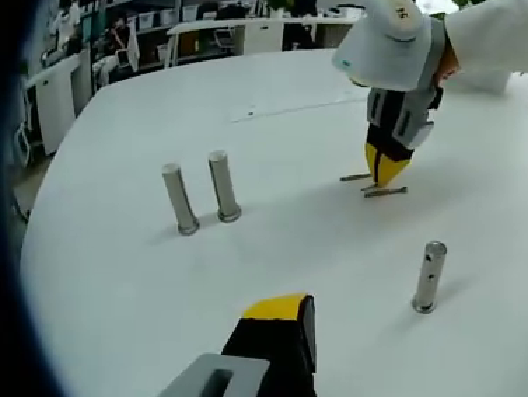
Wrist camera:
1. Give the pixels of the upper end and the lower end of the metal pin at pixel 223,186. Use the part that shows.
216,151 and 232,222
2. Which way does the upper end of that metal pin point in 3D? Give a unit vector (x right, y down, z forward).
x=-0.14, y=-0.81, z=-0.57
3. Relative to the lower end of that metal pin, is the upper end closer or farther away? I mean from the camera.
closer
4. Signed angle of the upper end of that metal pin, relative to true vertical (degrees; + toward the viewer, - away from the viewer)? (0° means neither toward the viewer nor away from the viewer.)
-1
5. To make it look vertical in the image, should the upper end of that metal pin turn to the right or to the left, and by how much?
turn it to the right by 12 degrees
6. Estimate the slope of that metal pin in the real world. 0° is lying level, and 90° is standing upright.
89 degrees
